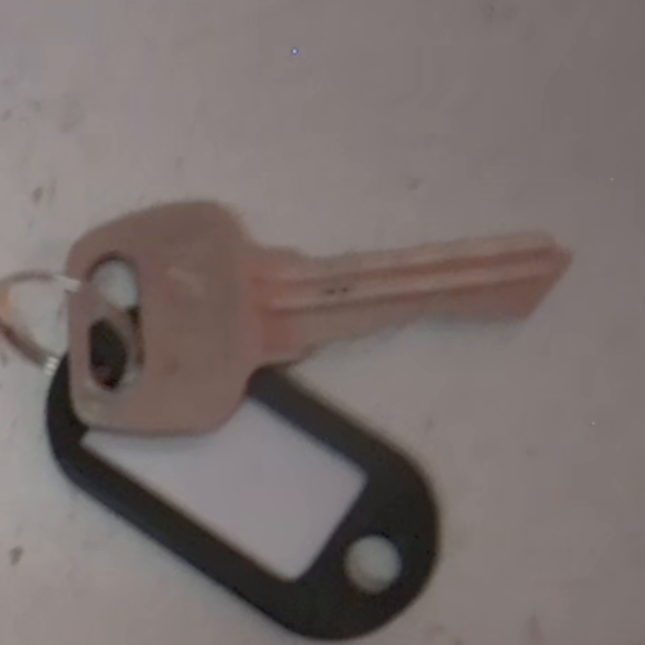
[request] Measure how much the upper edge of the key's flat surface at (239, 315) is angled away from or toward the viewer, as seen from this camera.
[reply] Away from the viewer by 29°.
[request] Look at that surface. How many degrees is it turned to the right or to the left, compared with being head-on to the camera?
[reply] To the right by 16°.
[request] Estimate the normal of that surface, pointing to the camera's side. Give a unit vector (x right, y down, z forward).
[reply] x=0.30, y=-0.45, z=-0.84
